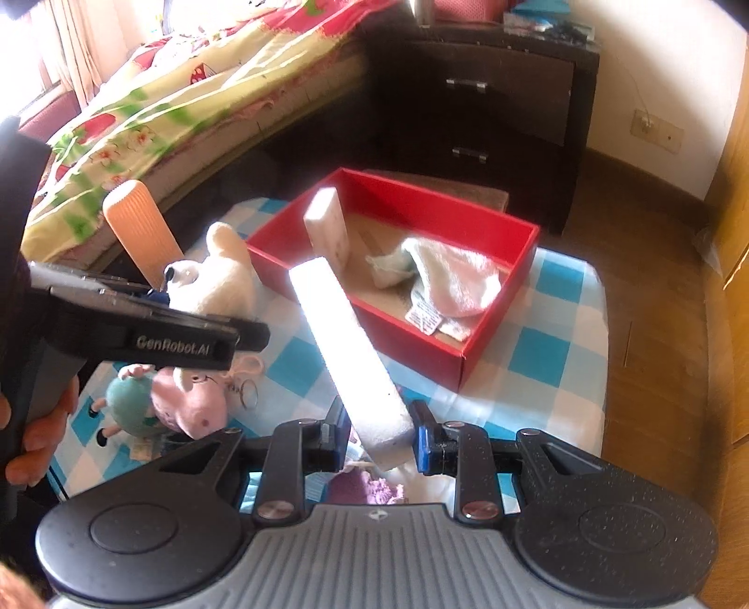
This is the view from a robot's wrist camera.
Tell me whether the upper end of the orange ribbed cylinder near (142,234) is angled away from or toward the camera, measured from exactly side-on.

Toward the camera

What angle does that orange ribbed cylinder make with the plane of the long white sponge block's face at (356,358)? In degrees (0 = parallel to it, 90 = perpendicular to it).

84°

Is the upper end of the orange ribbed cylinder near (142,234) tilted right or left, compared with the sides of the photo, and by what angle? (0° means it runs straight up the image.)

Left by 30°

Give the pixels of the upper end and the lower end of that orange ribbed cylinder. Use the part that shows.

(117,187) and (171,280)

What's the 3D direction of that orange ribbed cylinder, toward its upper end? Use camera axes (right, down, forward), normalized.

[-0.09, -0.64, -0.76]

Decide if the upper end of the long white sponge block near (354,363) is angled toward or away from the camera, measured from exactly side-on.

Away from the camera

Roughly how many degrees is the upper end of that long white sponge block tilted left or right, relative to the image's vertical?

Left by 25°

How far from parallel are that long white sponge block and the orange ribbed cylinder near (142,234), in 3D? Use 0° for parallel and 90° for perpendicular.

85°

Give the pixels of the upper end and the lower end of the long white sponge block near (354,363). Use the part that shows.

(307,261) and (403,464)

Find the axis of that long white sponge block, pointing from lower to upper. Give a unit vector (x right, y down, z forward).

[-0.41, -0.73, 0.55]

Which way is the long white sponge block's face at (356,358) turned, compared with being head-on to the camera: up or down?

Up

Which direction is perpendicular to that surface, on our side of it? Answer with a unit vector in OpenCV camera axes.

[-0.11, -0.56, -0.82]

